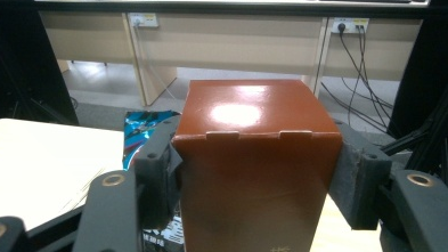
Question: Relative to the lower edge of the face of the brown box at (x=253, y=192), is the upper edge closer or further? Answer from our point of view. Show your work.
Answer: Normal (right, down, forward): [0.02, 0.52, -0.86]
Result: closer

